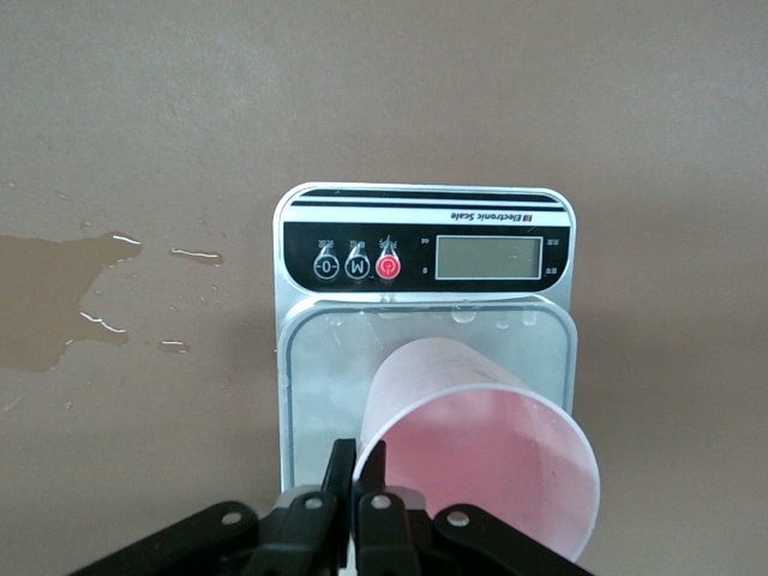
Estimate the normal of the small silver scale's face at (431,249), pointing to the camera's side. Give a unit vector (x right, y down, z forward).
x=0.12, y=0.14, z=-0.98
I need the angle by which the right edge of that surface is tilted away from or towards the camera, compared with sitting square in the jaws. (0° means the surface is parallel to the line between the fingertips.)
away from the camera by 7°
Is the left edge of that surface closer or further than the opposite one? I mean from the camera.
closer
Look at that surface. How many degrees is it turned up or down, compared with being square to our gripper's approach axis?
down by 4°
